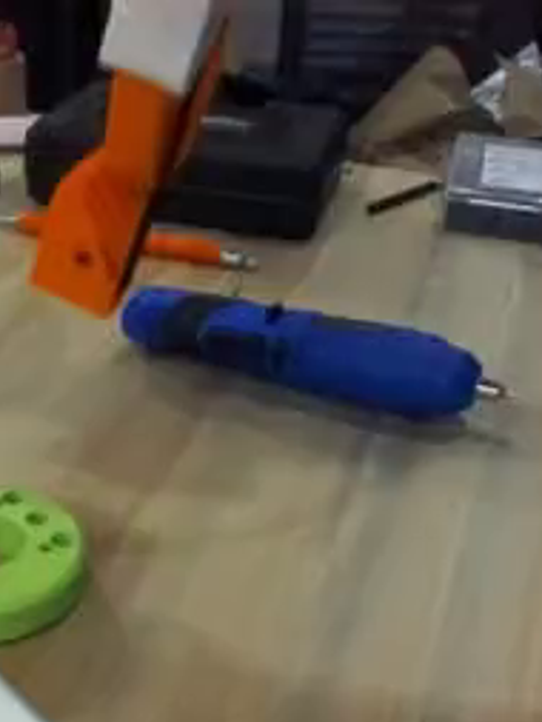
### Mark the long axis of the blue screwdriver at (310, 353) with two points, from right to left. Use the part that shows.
(504, 401) and (123, 307)

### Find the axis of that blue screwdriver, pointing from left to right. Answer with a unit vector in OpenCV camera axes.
x=0.93, y=0.24, z=-0.29

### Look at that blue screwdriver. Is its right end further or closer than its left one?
Closer

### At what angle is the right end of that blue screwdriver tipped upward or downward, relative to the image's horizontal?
Downward by 14 degrees

